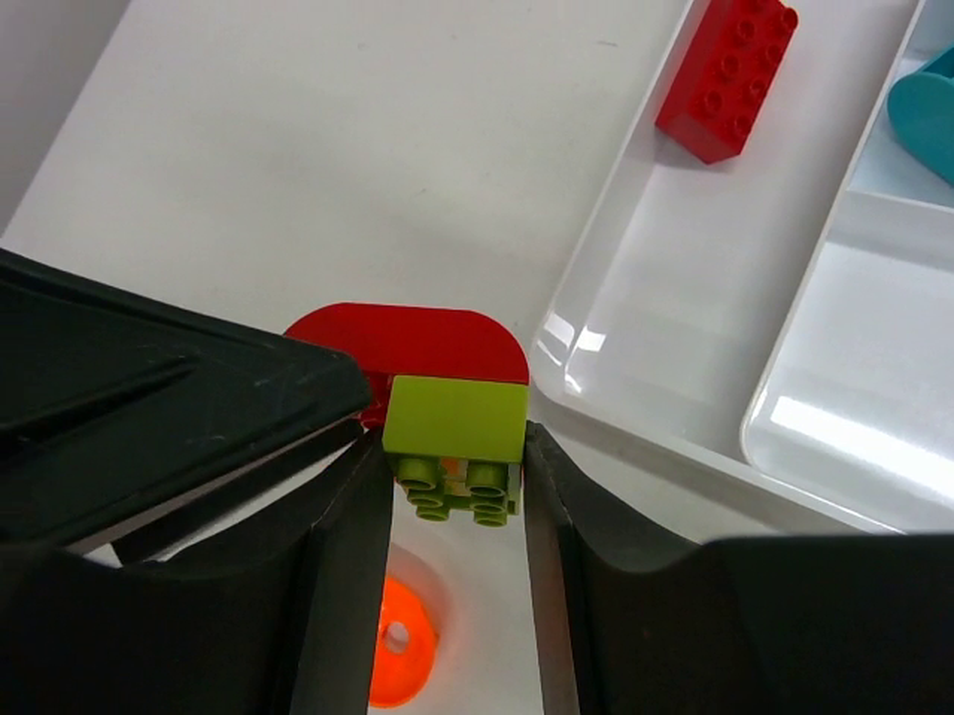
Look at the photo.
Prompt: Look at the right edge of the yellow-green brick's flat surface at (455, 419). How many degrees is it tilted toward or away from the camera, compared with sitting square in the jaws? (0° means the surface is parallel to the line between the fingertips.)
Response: Toward the camera by 2°

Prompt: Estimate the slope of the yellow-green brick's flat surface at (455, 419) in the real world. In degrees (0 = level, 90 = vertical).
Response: 22°

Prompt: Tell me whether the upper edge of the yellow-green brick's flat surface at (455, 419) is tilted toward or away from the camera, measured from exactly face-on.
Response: Away from the camera

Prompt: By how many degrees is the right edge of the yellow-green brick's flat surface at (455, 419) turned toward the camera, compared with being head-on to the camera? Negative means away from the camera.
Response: 5

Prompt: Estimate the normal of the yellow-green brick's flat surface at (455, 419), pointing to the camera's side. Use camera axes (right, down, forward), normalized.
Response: x=-0.05, y=-0.44, z=-0.90

